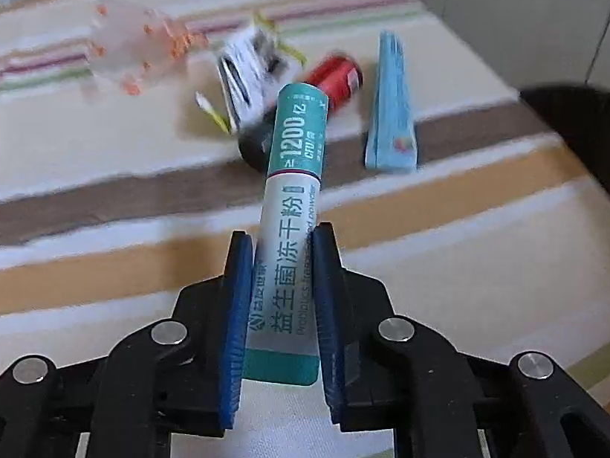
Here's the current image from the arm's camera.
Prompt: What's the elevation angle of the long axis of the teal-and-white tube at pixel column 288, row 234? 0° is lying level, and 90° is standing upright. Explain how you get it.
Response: Ends: upper column 299, row 83; lower column 276, row 384
Axis, lower to upper (right, down, forward): [0.06, -0.94, 0.34]
Up: [0.01, -0.57, -0.82]
Result: 14°

